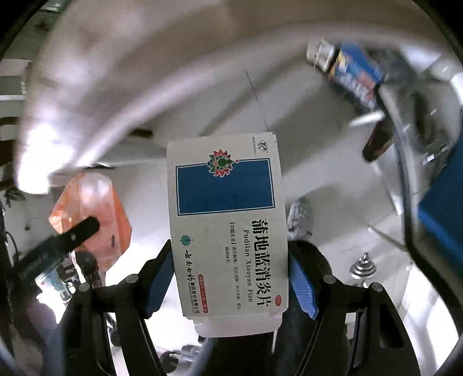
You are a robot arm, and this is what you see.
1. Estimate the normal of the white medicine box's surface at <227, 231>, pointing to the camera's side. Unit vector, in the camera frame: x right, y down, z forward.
(0.04, -0.17, -0.98)
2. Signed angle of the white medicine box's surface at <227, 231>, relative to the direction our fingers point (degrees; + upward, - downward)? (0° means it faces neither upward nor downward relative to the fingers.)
22
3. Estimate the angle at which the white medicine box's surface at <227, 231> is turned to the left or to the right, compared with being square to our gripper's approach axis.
To the right by 2°
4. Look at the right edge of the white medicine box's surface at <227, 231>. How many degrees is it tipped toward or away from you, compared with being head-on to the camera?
Away from me by 1°
